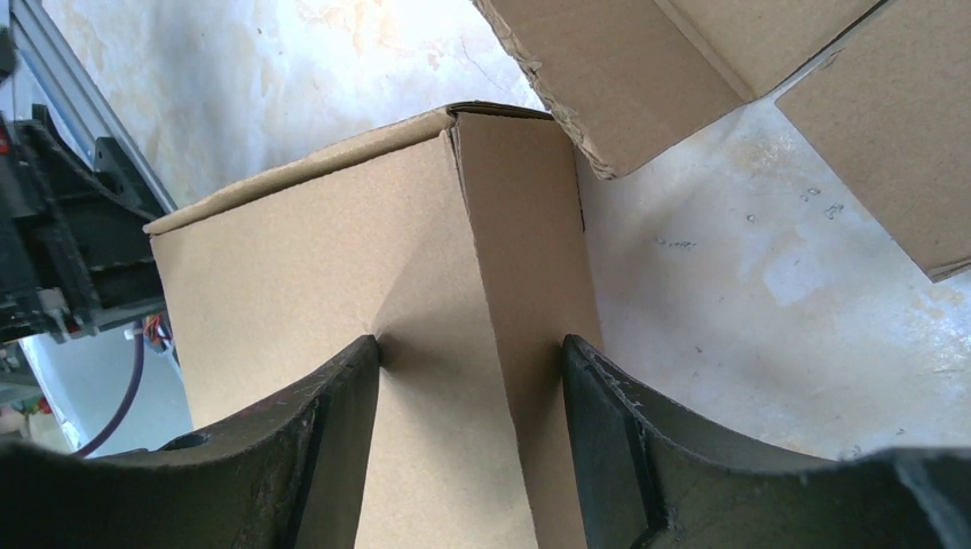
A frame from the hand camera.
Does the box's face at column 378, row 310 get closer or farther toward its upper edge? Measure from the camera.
closer
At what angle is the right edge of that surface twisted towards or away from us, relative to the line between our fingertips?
32° towards
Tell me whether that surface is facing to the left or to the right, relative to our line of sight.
left
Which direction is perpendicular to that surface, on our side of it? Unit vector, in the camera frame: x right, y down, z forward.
[-0.52, 0.18, -0.84]
